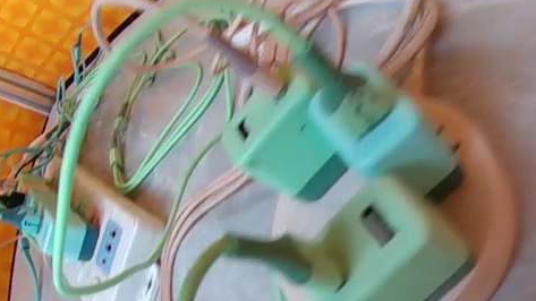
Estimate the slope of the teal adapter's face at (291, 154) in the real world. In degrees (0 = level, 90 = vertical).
77°.
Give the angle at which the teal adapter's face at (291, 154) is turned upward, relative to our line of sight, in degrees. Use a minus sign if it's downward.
-38
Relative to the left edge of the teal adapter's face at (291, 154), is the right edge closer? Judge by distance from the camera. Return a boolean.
False
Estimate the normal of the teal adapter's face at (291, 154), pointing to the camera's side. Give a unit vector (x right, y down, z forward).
[0.08, 0.60, -0.80]
